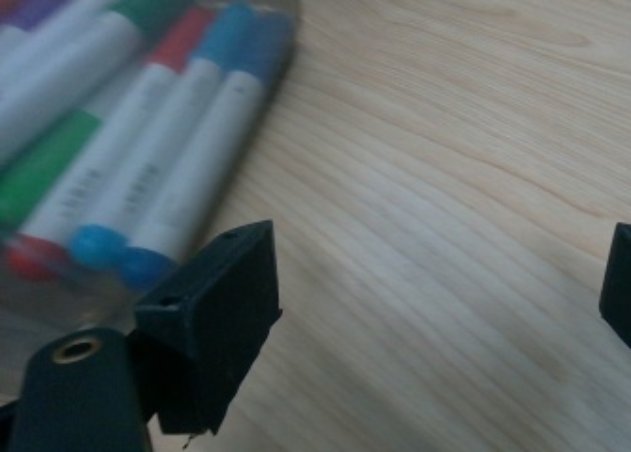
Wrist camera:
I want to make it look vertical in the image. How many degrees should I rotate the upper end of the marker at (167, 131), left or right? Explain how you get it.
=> Ends: upper (245, 4); lower (86, 266)
Result: Turn it 31 degrees left.
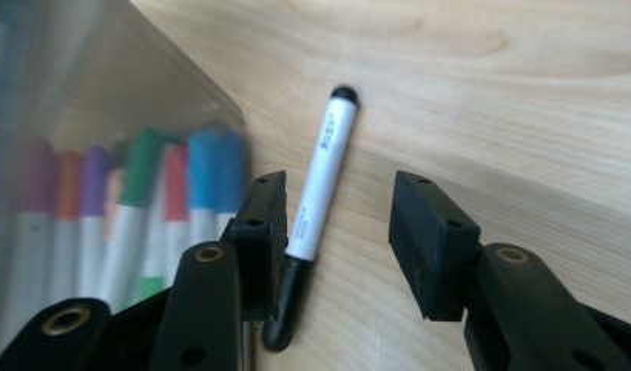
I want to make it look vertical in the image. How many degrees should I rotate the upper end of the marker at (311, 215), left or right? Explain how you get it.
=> Ends: upper (344, 86); lower (277, 352)
Result: Turn it 14 degrees left.
